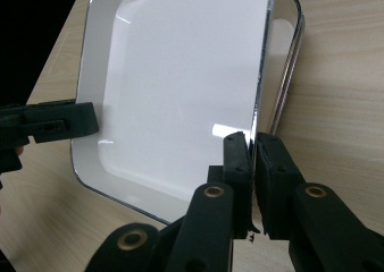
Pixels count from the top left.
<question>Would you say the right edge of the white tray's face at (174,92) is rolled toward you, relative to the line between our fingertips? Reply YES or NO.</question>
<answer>YES</answer>
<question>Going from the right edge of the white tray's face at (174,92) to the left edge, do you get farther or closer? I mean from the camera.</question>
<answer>Farther.</answer>
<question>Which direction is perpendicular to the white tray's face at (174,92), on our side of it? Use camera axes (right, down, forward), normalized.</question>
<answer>[-0.61, -0.03, -0.79]</answer>
